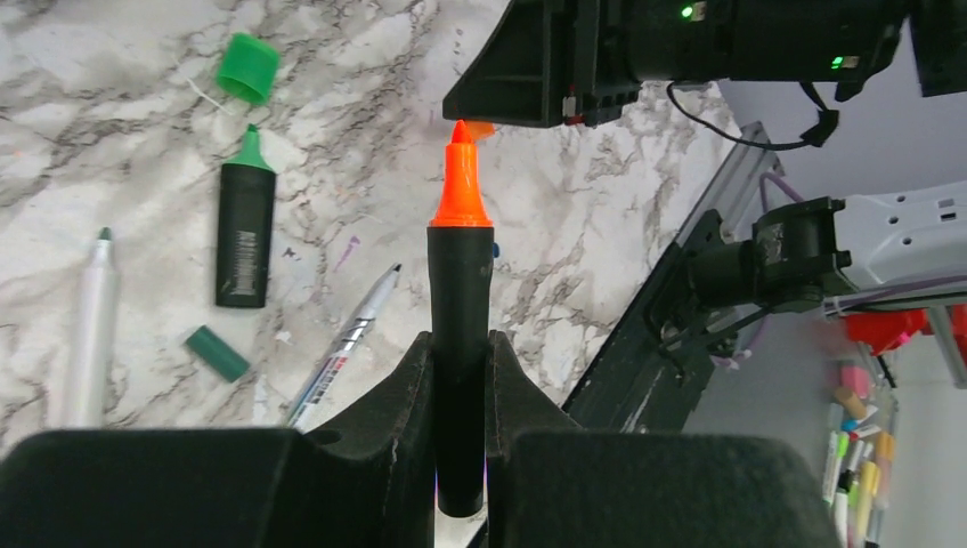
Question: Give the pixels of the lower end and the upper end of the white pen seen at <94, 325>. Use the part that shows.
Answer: <80, 428> and <107, 227>

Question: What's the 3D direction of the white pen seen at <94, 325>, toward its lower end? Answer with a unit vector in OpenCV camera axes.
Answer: x=0.01, y=0.98, z=-0.20

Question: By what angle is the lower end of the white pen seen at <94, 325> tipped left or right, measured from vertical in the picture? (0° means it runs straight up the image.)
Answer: left by 8°

